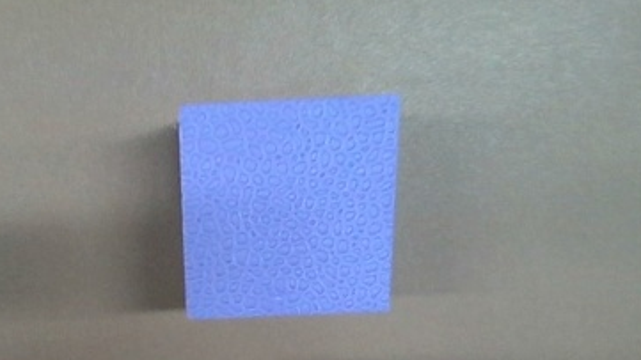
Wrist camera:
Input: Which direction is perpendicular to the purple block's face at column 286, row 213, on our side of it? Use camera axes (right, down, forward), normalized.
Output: [0.15, 0.01, -0.99]
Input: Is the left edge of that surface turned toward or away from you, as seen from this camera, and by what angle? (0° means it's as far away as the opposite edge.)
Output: toward by 6°
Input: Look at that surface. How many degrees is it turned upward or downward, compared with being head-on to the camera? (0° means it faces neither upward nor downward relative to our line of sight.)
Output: down by 3°
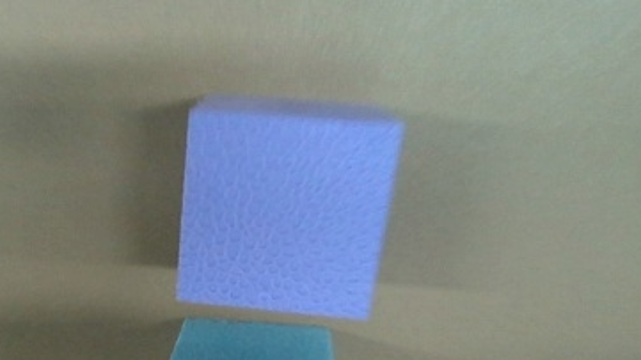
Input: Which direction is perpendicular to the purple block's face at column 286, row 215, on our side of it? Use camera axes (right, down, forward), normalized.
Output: [0.03, 0.19, -0.98]
